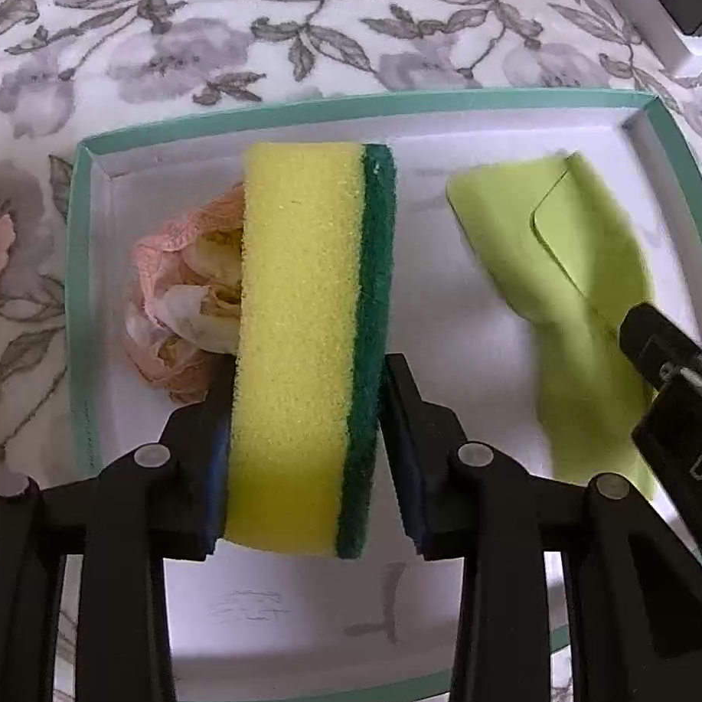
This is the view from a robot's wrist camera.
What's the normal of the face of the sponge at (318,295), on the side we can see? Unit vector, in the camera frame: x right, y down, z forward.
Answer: x=0.01, y=0.18, z=-0.98
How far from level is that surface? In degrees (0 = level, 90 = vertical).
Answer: 19°
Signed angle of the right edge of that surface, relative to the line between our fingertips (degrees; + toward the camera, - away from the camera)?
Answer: 5
